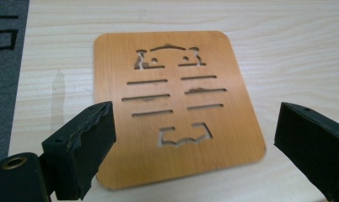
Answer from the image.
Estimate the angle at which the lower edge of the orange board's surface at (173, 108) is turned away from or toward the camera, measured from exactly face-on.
21 degrees toward the camera
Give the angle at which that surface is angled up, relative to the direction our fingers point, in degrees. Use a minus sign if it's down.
41
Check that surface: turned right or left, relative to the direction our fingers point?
right
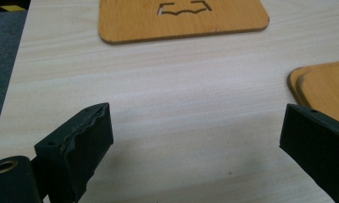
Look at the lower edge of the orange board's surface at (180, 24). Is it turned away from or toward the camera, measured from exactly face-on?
toward the camera
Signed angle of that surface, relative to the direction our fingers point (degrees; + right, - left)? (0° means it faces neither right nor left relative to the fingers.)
3
